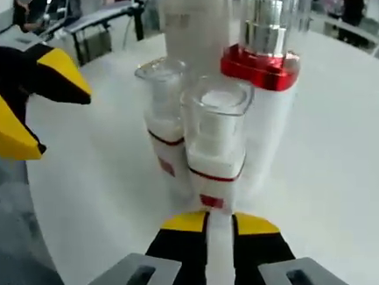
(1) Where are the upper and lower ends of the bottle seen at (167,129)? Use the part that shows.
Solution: (157,58) and (182,199)
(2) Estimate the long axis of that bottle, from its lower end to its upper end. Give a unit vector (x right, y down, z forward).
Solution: x=-0.08, y=-0.78, z=-0.62
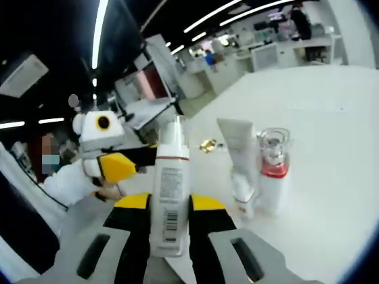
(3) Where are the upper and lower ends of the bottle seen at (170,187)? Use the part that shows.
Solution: (173,115) and (167,257)
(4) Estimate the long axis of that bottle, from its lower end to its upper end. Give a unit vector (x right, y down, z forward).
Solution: x=-0.02, y=-0.92, z=0.38
